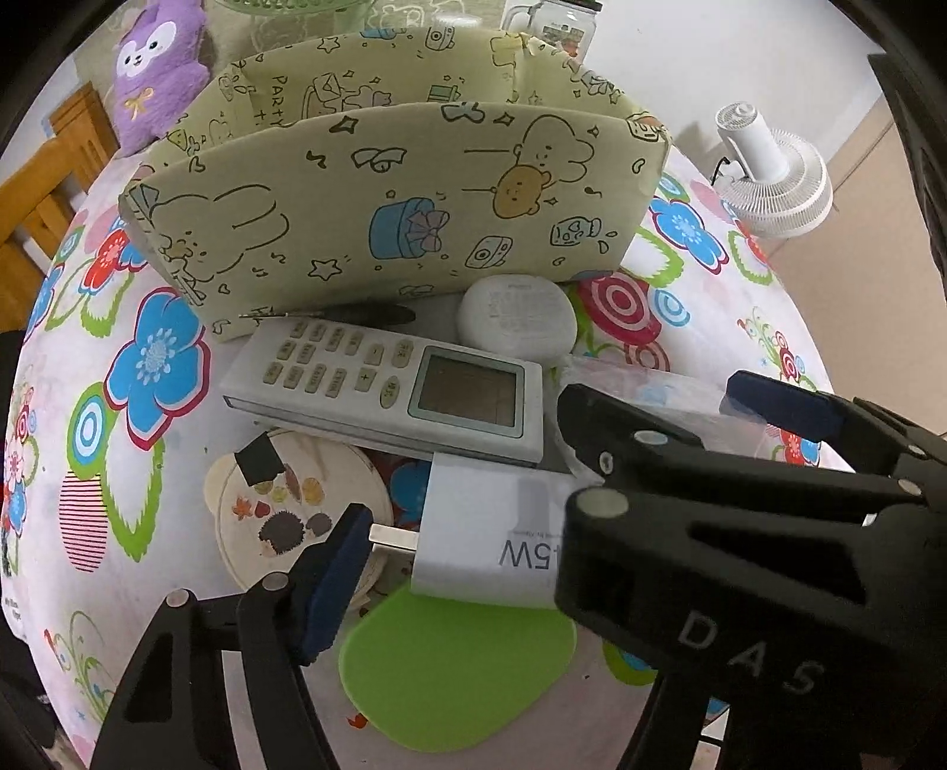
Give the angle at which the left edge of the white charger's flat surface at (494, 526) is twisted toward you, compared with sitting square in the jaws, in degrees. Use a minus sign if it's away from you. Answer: 6
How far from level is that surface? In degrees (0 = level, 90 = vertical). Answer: 18°
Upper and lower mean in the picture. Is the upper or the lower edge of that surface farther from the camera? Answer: upper
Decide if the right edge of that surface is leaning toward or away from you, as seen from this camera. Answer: away
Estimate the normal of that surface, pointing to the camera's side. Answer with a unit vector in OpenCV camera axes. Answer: [0.11, -0.65, -0.75]
